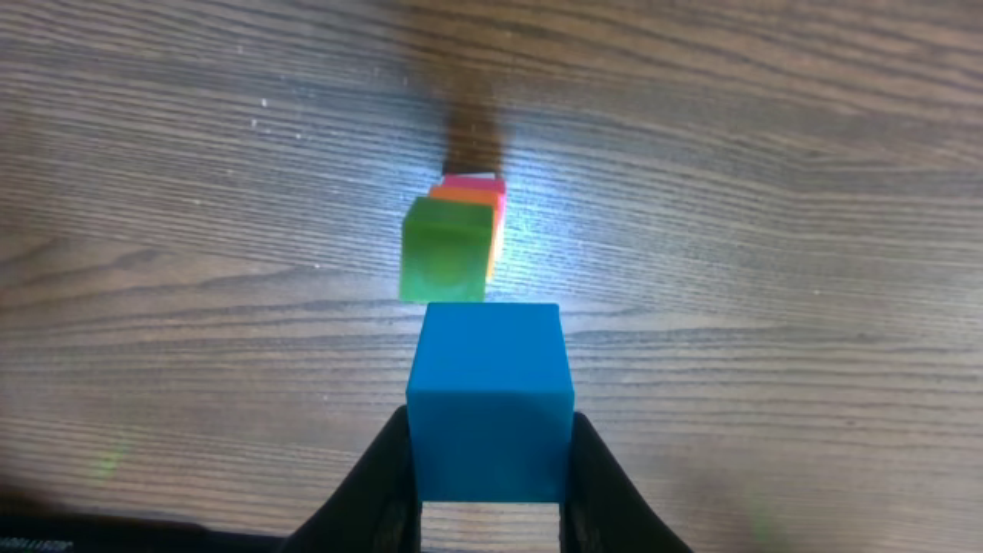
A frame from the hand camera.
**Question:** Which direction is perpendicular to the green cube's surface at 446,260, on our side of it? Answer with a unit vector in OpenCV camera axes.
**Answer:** [-0.09, 0.25, -0.96]

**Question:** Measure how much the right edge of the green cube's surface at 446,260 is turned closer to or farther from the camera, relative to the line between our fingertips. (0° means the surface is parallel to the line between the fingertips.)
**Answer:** 5° closer to the camera

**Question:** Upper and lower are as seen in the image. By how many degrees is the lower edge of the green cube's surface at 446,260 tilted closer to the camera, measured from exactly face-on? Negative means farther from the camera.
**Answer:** -13

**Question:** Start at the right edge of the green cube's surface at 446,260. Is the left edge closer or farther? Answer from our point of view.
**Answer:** Farther

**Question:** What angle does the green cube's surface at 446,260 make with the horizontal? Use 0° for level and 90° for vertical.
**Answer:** 10°

